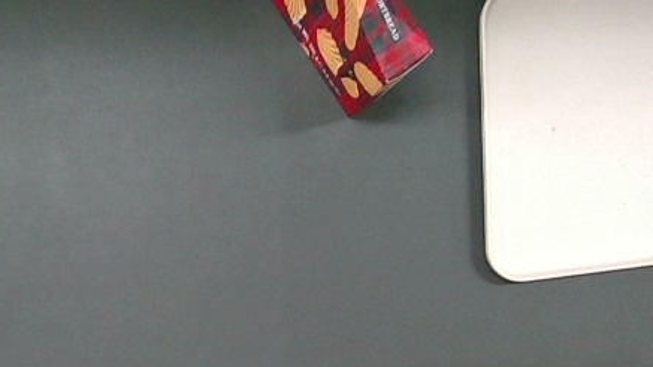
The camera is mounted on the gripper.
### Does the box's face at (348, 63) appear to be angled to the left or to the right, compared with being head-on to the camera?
To the left

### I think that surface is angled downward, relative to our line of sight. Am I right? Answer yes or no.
Yes

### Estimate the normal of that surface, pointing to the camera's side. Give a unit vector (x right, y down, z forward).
[-0.75, 0.51, -0.42]

